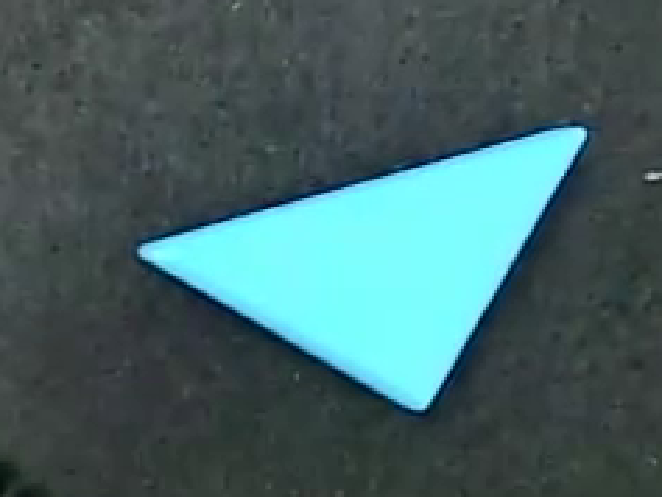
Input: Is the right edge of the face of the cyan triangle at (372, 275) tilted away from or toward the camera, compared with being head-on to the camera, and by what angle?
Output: away from the camera by 11°
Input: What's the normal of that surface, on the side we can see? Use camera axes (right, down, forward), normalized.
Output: [0.16, -0.01, -0.99]
